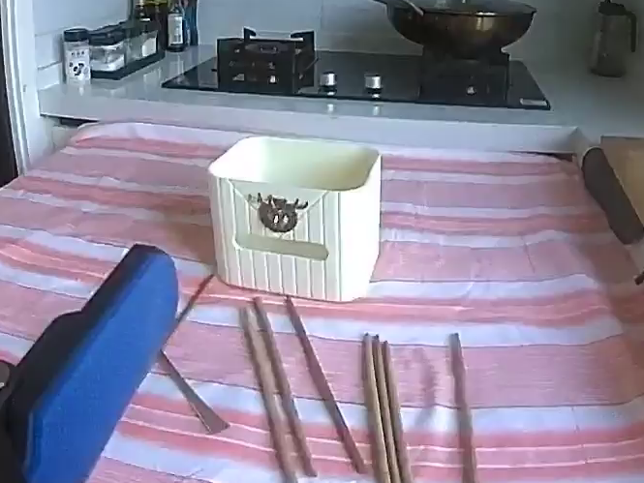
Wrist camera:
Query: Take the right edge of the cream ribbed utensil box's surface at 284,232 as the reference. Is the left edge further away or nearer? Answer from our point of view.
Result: Further away.
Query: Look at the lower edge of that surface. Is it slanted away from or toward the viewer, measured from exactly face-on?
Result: Away.
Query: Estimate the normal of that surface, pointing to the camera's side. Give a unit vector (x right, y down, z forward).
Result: [-0.25, 0.48, -0.84]
